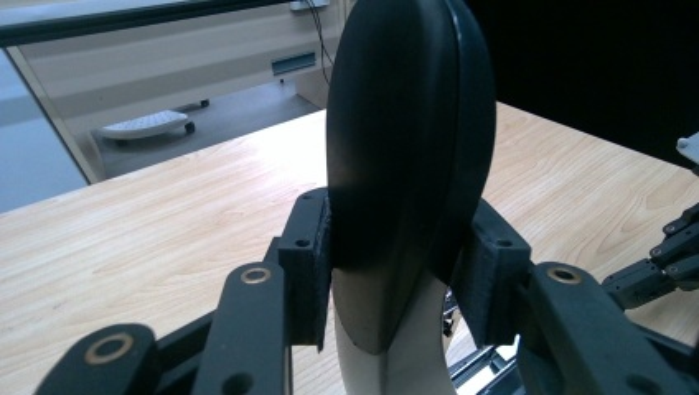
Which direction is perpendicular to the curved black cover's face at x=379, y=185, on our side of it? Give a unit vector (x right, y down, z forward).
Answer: (-0.82, 0.11, -0.56)
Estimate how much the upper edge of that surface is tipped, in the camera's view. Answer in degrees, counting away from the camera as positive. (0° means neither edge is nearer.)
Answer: -8
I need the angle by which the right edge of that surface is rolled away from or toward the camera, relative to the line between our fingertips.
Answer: 55° toward the camera.
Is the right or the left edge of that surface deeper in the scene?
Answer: The left edge.
